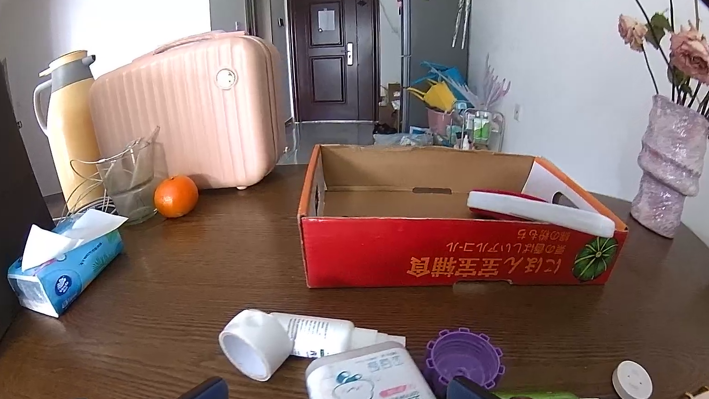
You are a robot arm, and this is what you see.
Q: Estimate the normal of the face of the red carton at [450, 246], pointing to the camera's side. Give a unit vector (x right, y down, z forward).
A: [0.04, 0.46, -0.89]
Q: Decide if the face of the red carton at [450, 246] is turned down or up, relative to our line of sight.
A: Down
